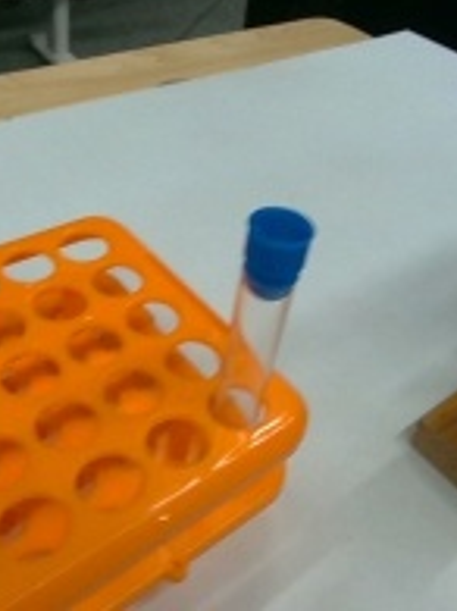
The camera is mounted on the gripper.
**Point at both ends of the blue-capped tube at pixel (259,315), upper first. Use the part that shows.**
(285,208) and (233,425)

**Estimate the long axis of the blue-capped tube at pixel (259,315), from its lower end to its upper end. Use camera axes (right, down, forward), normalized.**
x=0.14, y=-0.72, z=-0.68

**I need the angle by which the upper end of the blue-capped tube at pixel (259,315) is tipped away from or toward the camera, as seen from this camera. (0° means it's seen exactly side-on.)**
45 degrees toward

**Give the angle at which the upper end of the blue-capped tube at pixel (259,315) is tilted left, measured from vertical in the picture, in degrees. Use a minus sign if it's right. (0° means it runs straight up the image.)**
-13

